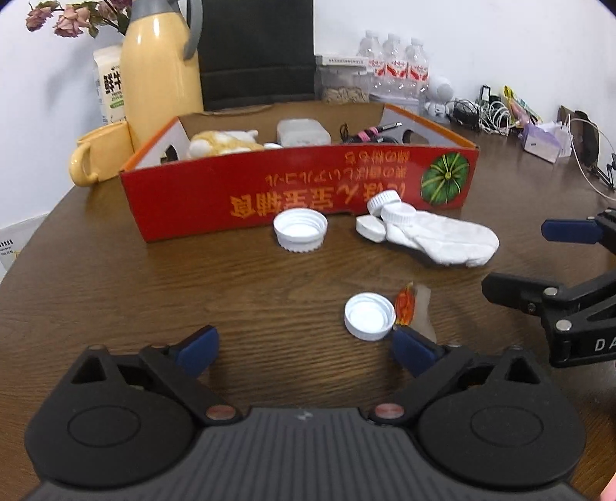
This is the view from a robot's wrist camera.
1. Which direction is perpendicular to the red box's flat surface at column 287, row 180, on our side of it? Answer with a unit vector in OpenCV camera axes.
(0.20, 0.65, -0.73)
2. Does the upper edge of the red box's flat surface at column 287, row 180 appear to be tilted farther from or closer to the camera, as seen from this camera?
Closer.
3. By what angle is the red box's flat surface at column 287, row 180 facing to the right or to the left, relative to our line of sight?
9° right.
